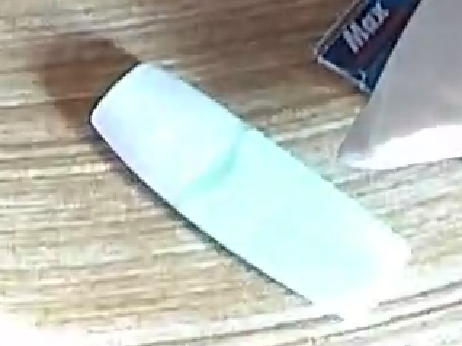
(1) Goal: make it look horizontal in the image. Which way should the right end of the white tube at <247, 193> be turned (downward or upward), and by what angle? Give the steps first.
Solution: Ends: right <389, 293>; left <114, 83>
Result: turn it up by 37 degrees
